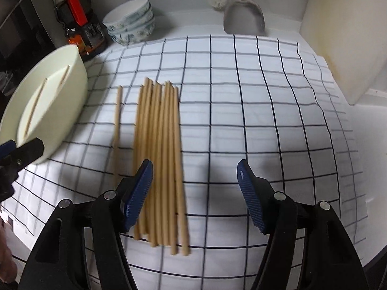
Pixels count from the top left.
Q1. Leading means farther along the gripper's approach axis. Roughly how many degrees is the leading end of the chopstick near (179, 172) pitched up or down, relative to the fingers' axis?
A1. 45° up

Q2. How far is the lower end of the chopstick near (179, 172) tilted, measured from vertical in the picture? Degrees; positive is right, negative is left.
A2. 4

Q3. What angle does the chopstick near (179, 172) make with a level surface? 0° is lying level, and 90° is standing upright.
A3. 1°

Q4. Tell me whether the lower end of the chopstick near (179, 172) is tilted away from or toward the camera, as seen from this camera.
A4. toward

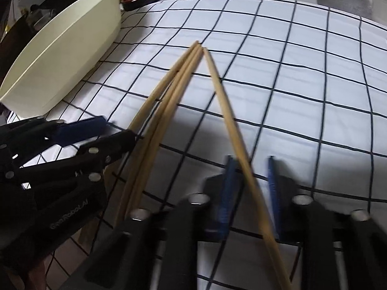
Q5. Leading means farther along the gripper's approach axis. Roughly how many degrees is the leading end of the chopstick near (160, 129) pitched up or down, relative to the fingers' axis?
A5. 43° up

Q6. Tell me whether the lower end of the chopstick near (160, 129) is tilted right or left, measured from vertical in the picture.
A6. left

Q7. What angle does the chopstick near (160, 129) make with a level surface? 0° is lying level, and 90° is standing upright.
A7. 0°

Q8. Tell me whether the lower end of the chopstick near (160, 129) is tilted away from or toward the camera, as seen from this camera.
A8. toward

